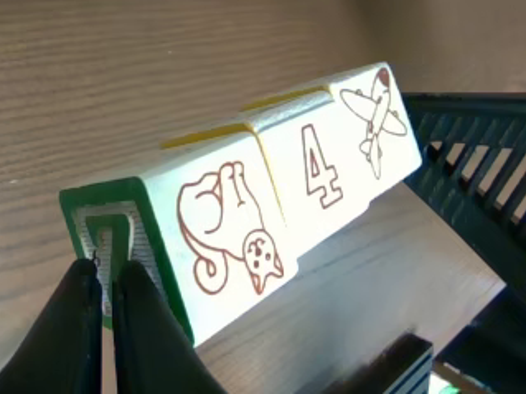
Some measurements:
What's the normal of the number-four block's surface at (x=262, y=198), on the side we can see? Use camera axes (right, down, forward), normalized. x=0.74, y=-0.05, z=-0.67
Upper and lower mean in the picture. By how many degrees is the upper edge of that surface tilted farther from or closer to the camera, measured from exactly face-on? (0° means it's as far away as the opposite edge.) 4 degrees farther
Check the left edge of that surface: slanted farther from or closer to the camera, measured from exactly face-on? closer
